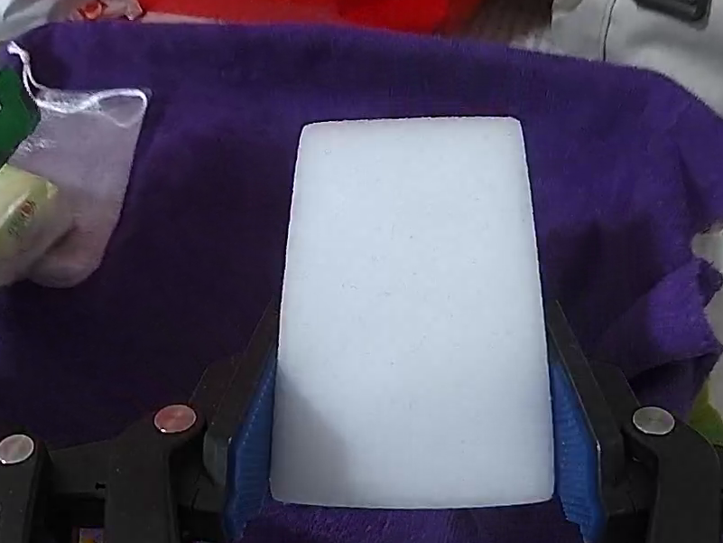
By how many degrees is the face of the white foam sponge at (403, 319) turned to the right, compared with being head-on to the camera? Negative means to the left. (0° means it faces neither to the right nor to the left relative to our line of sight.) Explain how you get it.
Normal (right, down, forward): [-0.18, -0.35, -0.92]
Result: -7
